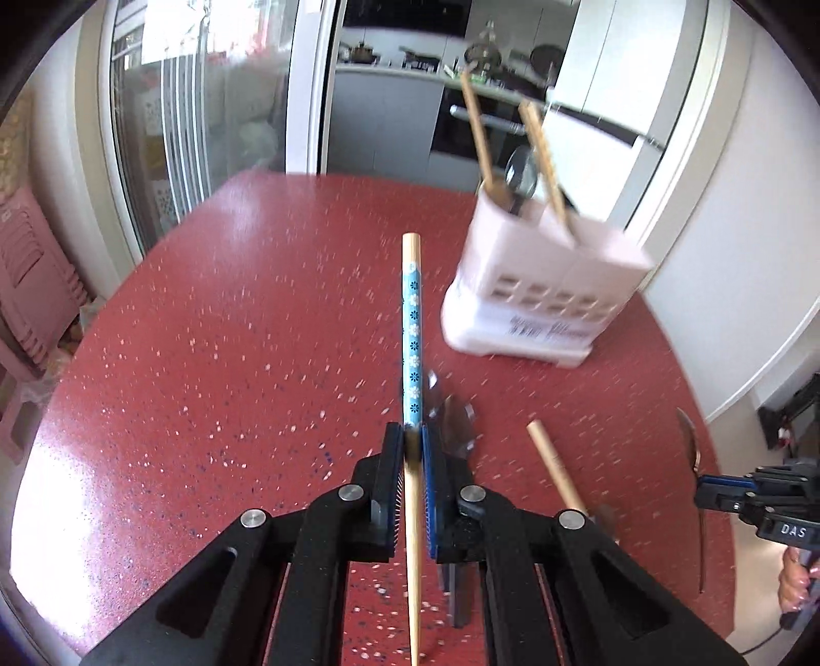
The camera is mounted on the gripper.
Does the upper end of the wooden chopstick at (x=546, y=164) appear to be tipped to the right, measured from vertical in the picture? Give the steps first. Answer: Ends: upper (x=524, y=100); lower (x=564, y=230)
Result: No
